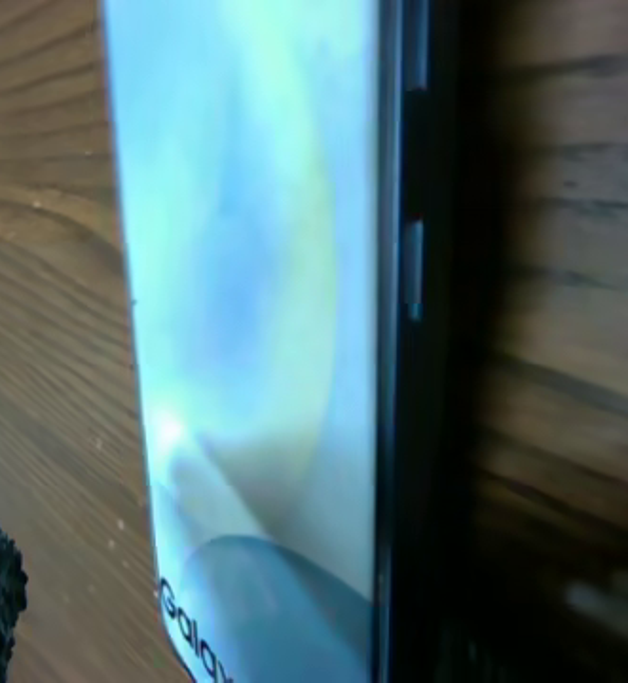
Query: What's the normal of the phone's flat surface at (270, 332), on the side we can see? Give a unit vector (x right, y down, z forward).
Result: [-0.66, 0.20, -0.72]
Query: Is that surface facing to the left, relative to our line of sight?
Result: Yep.
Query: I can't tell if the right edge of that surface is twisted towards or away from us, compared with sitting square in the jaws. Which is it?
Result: Towards.
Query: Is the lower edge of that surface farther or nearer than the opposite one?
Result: Farther.
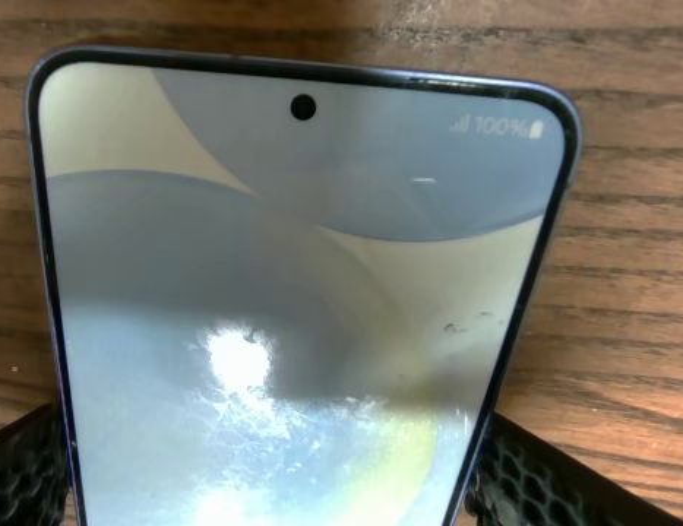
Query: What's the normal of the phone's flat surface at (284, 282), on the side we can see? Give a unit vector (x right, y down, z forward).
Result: [0.11, 0.37, -0.92]
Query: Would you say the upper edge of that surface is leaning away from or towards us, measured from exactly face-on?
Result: Towards.
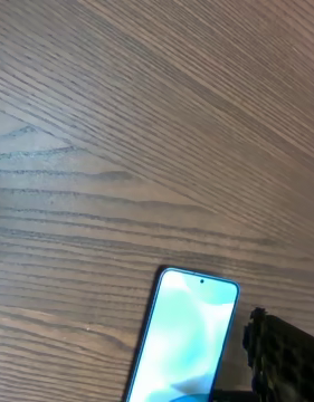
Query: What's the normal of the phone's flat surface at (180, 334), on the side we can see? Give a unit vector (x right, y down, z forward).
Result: [0.59, 0.13, -0.80]
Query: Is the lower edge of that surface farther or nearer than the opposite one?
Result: Farther.
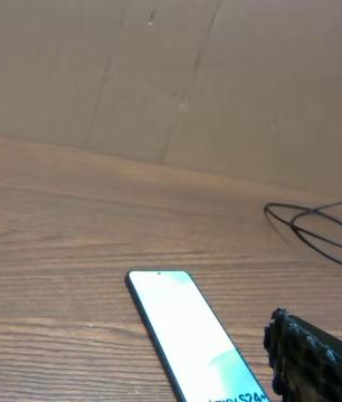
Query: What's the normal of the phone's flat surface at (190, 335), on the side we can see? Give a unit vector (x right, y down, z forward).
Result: [0.34, -0.83, -0.44]
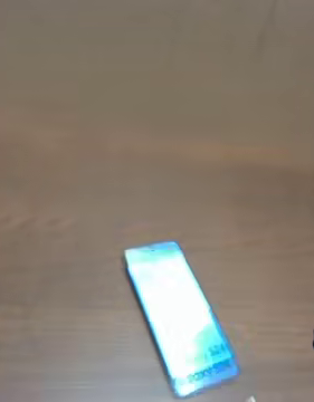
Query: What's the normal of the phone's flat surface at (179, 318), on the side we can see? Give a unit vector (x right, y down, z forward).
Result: [0.21, -0.71, -0.67]
